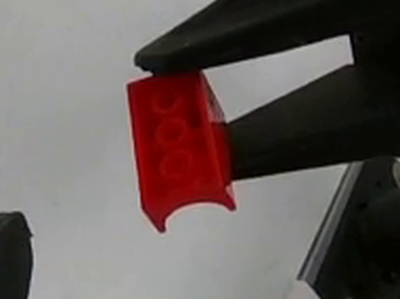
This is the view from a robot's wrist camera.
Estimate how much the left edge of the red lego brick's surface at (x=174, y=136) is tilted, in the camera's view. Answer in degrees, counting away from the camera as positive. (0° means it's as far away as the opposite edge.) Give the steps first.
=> Normal (right, down, forward): [-0.06, -0.47, -0.88]
Result: 6
